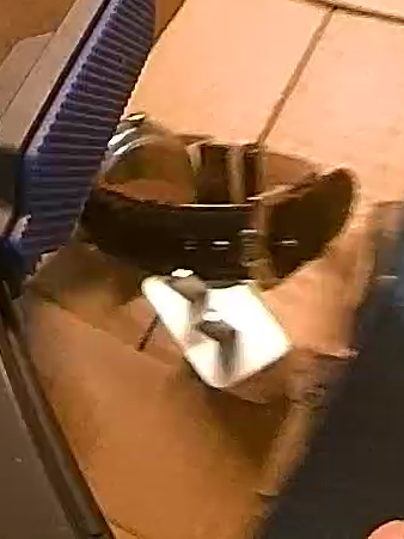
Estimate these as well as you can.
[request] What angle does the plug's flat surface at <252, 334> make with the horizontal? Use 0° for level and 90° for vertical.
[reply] 9 degrees.
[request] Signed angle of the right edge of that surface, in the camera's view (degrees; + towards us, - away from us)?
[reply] 5
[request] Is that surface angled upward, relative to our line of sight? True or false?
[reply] True.
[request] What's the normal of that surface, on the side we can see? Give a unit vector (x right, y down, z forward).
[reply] (-0.13, -0.35, -0.93)
